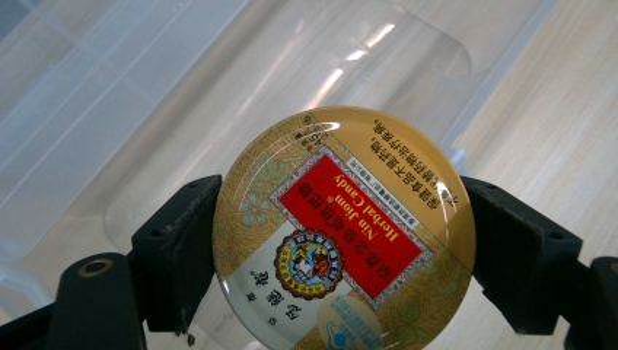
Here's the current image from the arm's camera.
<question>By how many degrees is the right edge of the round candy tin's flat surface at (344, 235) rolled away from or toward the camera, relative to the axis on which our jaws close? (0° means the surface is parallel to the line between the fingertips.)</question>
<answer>toward by 2°</answer>
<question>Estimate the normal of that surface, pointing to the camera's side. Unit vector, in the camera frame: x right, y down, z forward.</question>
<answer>[-0.04, -0.07, -1.00]</answer>
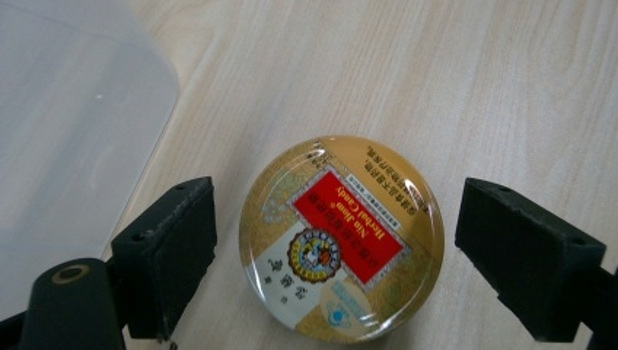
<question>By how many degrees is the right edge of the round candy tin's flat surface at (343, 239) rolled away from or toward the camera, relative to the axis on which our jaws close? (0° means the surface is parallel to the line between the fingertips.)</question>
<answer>toward by 3°</answer>
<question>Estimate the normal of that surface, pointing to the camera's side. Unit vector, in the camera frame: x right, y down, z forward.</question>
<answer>[-0.05, -0.22, -0.97]</answer>
